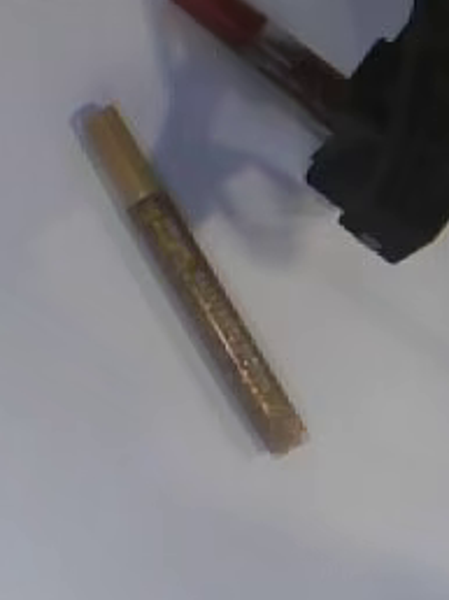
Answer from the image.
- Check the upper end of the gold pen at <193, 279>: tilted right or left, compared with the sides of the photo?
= left
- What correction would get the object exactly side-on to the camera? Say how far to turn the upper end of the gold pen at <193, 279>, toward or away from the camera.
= turn it 3° away from the camera
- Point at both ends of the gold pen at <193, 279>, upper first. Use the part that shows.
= <95, 108> and <291, 449>
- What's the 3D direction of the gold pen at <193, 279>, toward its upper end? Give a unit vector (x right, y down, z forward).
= [-0.50, -0.86, -0.08]
